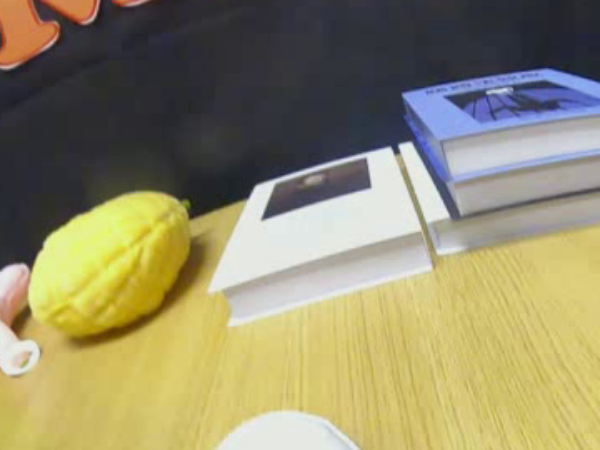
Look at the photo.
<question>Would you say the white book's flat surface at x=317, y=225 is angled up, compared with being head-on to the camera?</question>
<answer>Yep.</answer>
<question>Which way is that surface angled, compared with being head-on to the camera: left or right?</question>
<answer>Left.</answer>
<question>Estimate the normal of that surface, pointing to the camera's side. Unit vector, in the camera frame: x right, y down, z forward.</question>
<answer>(-0.36, -0.87, -0.35)</answer>
